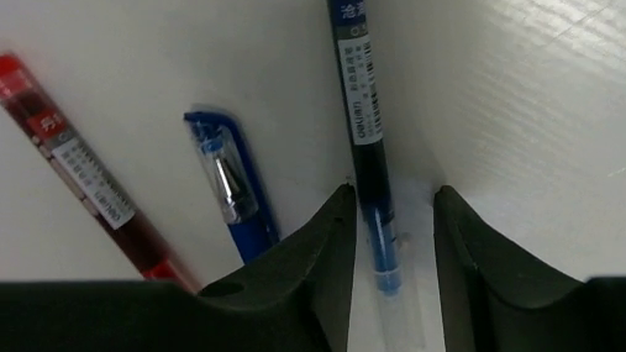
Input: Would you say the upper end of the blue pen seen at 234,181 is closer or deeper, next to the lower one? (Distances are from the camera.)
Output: closer
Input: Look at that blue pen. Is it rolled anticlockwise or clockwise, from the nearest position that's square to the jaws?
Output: anticlockwise
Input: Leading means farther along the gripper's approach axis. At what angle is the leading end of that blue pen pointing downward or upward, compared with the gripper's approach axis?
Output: 61° upward
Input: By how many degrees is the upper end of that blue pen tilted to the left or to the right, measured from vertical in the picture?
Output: 20° to the left
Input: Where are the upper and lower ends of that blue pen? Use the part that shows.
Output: 207,106 and 262,255
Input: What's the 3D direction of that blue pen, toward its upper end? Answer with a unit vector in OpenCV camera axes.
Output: x=-0.28, y=-0.88, z=-0.38
